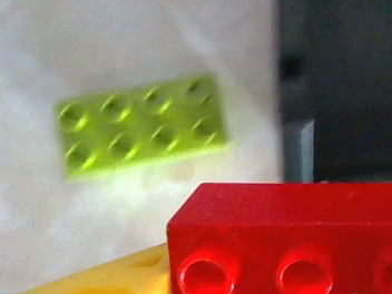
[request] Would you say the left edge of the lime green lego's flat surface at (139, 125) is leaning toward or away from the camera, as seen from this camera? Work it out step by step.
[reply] Normal (right, down, forward): [-0.16, 0.02, -0.99]
Result: away from the camera
